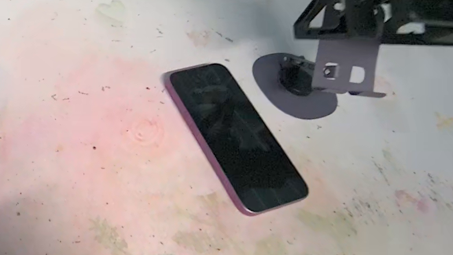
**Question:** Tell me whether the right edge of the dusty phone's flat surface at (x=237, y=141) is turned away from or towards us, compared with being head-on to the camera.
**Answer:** Away.

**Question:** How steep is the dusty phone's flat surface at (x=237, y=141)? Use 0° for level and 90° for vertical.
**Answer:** 1°.

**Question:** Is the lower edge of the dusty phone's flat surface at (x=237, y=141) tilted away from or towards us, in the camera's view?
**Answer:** Towards.

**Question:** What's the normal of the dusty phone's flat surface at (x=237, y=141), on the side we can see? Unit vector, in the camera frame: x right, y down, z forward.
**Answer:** x=0.49, y=-0.52, z=-0.70

